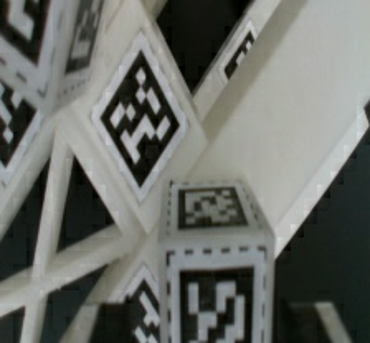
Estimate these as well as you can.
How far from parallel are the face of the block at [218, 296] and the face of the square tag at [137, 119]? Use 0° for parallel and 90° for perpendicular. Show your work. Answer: Normal (right, down, forward): (0.04, 0.25, -0.97)
Other normal: (0.06, 0.27, -0.96)
Result: 1°
